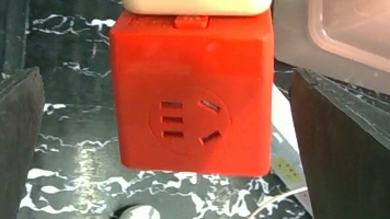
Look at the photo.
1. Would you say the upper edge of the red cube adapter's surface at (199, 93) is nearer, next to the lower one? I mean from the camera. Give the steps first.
Normal (right, down, forward): (-0.10, 0.47, -0.88)
Result: Yes.
